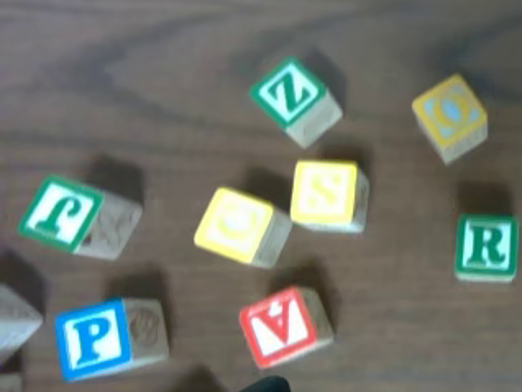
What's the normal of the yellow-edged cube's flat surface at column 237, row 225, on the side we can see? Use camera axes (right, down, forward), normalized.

(-0.36, -0.19, -0.91)

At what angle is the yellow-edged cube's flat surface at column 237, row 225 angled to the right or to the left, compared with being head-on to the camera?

24 degrees left

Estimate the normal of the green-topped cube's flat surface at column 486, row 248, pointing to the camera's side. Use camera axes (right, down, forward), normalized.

(-0.38, -0.20, -0.90)

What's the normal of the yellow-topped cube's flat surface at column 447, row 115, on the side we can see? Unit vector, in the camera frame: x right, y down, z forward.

(-0.37, -0.16, -0.92)

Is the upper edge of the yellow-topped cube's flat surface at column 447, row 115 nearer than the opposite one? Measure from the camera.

No

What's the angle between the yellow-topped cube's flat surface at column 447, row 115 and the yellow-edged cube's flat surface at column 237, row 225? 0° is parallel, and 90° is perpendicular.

2 degrees

